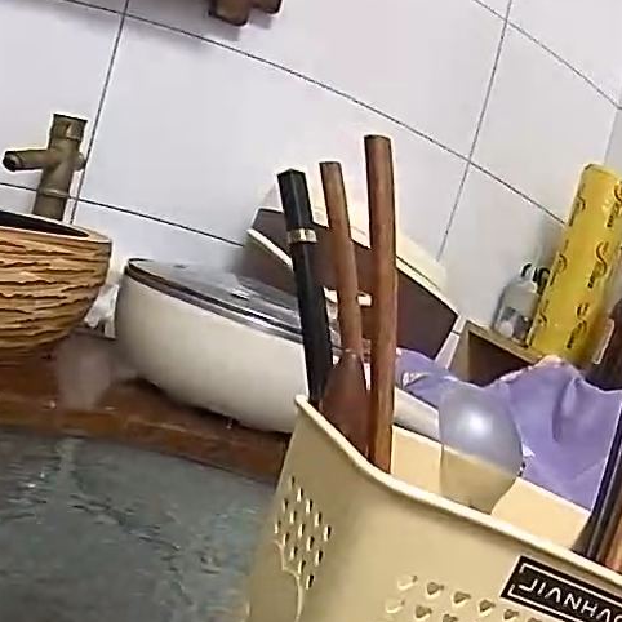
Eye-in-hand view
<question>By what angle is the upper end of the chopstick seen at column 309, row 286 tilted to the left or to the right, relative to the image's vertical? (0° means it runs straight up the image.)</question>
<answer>8° left</answer>
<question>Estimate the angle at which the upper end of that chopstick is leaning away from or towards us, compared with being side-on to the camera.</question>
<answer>9° away</answer>
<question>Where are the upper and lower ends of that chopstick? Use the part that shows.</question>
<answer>column 289, row 169 and column 323, row 404</answer>
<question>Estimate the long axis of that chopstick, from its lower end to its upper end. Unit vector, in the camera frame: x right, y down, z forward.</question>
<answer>[-0.09, -0.99, 0.12]</answer>
